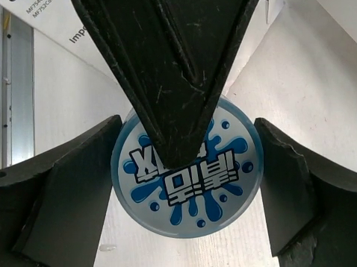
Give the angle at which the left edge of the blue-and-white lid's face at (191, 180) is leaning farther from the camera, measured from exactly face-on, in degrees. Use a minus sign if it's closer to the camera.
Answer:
-6
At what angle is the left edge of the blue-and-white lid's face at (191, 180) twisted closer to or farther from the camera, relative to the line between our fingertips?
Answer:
closer by 8 degrees
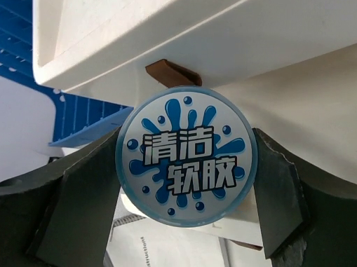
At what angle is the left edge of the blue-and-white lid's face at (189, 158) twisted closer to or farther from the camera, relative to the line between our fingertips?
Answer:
closer by 5 degrees
